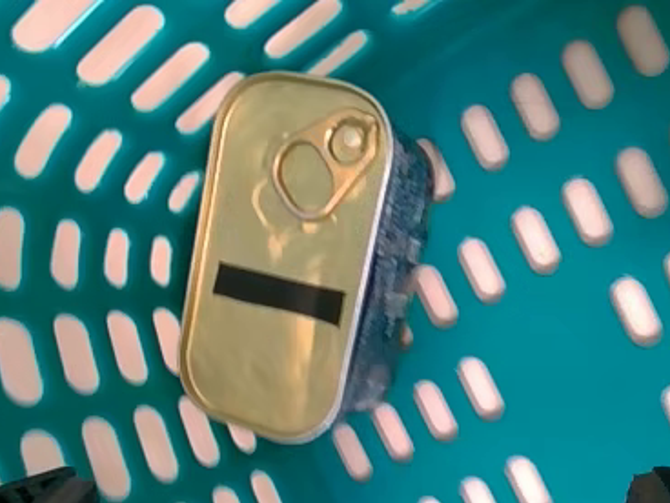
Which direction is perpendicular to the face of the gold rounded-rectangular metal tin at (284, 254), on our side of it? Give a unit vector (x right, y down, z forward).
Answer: [-0.40, -0.08, -0.91]
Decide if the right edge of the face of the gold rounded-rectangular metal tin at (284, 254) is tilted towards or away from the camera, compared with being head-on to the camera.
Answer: Towards
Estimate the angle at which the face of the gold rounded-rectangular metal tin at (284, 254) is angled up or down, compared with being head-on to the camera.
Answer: Up by 5°
